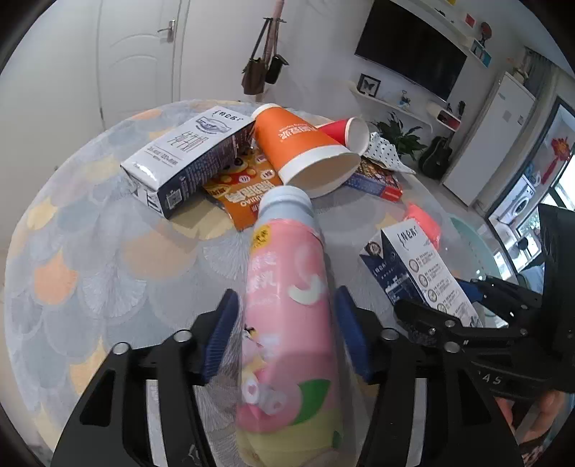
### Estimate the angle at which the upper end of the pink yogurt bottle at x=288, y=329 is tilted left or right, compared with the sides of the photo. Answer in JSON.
{"direction": "left", "degrees": 3}

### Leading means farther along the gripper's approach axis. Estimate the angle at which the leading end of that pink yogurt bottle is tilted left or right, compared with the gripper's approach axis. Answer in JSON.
{"direction": "left", "degrees": 3}

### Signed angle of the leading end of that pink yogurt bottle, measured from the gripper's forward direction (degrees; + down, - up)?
-36

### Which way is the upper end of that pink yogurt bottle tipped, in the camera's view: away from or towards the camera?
away

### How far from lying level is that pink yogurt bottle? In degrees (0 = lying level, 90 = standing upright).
3 degrees

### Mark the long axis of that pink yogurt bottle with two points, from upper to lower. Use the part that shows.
x=281, y=186 and x=296, y=466

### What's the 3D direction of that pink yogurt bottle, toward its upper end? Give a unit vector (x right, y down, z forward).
x=-0.05, y=-0.77, z=0.64

